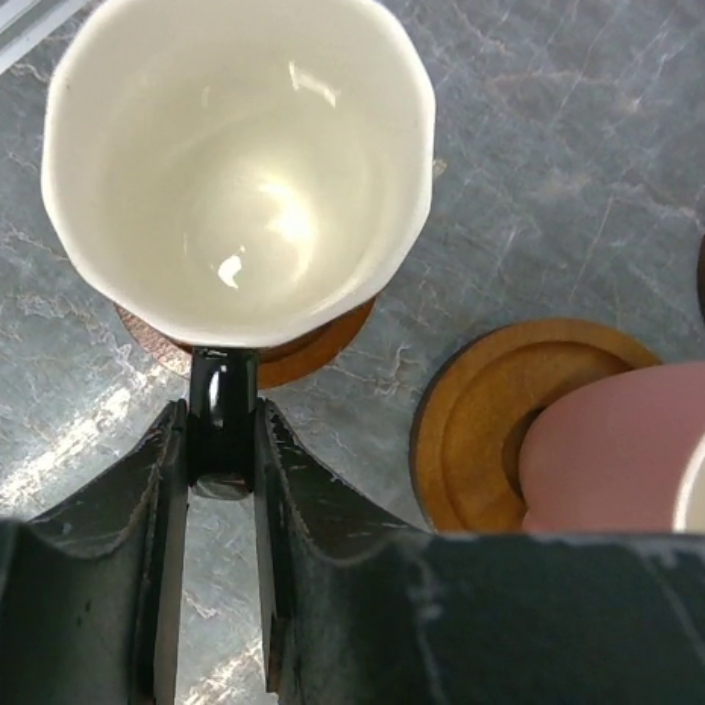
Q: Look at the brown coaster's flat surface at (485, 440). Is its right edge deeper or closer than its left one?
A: deeper
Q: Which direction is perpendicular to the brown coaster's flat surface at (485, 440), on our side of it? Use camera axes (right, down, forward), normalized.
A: [0.22, -0.02, -0.98]
